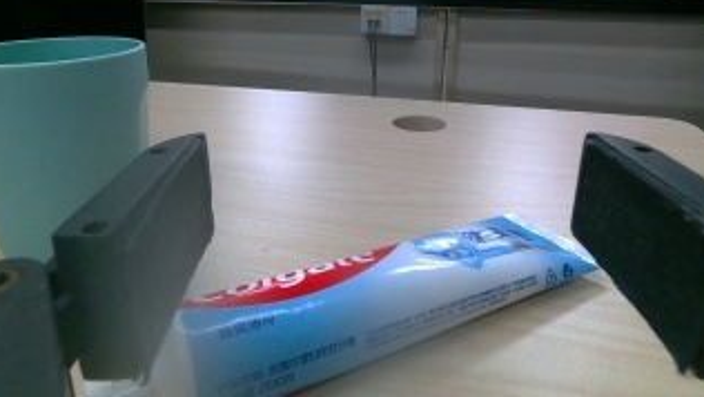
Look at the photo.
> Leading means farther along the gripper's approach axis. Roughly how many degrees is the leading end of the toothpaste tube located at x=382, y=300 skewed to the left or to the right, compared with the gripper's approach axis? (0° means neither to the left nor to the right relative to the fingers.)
57° to the right
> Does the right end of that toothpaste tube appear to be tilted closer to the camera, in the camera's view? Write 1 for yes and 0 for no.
0
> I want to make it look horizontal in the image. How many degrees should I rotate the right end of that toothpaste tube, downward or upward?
turn it 20° downward
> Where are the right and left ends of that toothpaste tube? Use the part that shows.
x=579, y=228 and x=175, y=373
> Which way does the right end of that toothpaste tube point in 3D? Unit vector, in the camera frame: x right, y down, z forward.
x=0.83, y=-0.17, z=0.53
